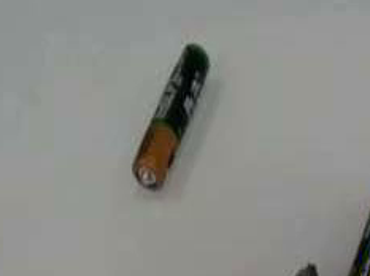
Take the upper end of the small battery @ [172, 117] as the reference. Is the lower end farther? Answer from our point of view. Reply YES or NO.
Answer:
NO
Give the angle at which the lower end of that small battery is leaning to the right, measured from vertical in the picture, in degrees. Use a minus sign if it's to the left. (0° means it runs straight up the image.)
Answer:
-23
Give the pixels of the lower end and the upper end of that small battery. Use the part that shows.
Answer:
[144, 186] and [201, 47]
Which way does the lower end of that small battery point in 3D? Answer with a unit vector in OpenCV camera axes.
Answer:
x=-0.41, y=0.75, z=-0.53
